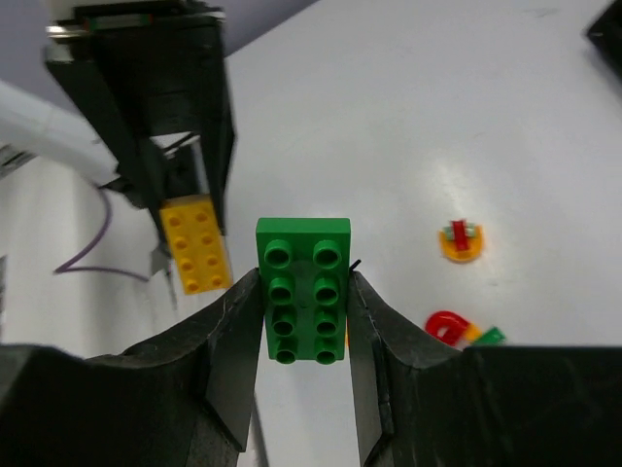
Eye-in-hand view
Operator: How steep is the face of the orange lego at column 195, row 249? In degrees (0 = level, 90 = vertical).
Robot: 57°.
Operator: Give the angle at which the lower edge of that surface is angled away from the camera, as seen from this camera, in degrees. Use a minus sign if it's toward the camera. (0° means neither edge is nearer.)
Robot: 26
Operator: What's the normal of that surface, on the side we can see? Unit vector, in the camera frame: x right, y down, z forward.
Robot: x=0.24, y=0.41, z=-0.88
